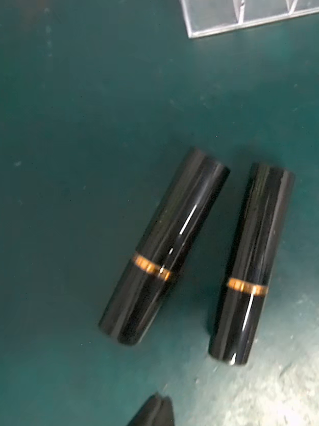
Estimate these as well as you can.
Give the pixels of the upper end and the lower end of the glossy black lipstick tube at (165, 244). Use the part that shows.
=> (209, 155) and (116, 341)
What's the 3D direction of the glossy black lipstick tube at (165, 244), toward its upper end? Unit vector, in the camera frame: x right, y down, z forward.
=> [0.45, -0.88, -0.12]
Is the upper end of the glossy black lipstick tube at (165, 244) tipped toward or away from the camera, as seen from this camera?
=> Toward.
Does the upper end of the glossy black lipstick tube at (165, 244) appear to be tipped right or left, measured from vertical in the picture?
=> Right.
